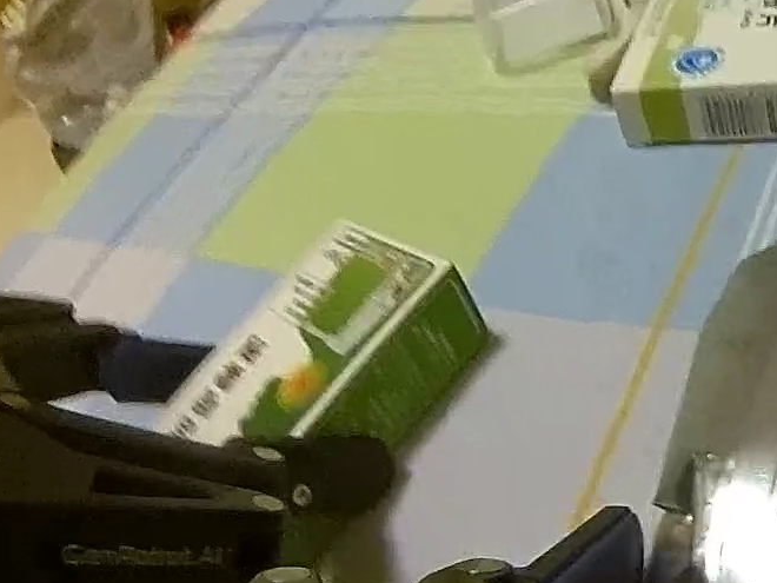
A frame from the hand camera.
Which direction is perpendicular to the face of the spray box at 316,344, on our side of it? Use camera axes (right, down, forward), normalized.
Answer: (-0.40, -0.64, -0.65)
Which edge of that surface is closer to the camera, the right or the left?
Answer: right
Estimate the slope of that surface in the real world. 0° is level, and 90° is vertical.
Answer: 4°
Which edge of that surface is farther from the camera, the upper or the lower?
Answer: upper
